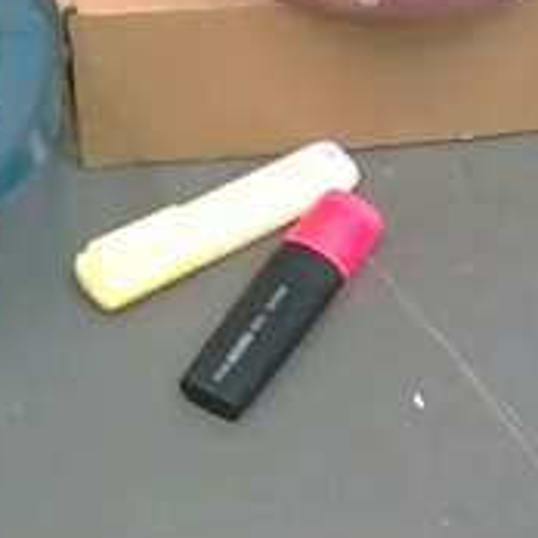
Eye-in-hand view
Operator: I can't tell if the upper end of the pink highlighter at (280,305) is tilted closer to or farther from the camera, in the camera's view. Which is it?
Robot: Farther from the camera.
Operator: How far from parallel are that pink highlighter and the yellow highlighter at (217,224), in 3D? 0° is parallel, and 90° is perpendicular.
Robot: 20 degrees.
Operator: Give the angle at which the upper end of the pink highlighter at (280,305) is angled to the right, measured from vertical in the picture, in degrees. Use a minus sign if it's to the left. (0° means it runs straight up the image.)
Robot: 37
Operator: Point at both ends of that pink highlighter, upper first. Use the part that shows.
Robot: (362,196) and (201,409)
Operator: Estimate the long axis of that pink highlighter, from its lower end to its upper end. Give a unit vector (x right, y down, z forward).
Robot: [0.51, -0.62, 0.59]
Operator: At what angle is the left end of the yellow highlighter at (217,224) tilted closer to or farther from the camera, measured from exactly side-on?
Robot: 29 degrees closer to the camera.
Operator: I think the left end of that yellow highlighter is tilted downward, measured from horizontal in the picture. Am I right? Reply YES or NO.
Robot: YES
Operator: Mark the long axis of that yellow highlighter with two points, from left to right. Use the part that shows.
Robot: (83,292) and (352,156)
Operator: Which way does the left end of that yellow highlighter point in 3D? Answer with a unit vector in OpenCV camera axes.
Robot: [-0.77, 0.40, -0.49]
